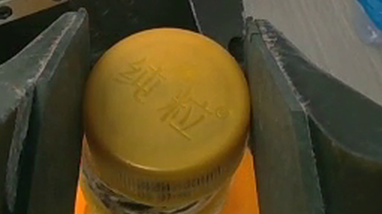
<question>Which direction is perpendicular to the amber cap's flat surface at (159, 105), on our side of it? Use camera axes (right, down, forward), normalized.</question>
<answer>x=0.00, y=-0.45, z=-0.89</answer>
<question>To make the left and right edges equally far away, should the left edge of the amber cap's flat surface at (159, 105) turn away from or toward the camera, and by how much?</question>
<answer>turn it toward the camera by 3°</answer>
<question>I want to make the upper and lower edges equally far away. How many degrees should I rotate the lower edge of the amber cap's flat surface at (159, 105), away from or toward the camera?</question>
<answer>turn it away from the camera by 27°</answer>
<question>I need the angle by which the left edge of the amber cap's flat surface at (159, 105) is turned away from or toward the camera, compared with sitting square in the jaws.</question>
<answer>away by 1°</answer>
